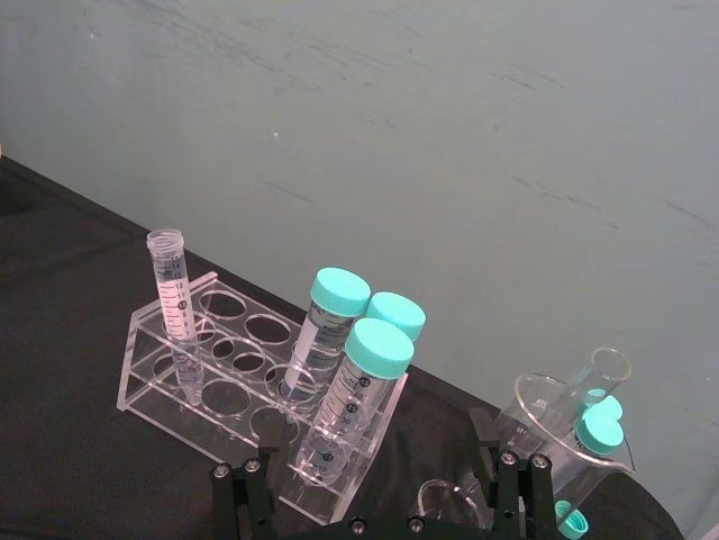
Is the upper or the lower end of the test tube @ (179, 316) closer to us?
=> upper
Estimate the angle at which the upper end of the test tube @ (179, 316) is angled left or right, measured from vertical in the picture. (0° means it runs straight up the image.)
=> 10 deg left
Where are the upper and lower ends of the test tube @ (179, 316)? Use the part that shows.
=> (163, 229) and (195, 405)
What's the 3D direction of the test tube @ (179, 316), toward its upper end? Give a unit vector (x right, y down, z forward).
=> (0.03, -0.89, -0.45)
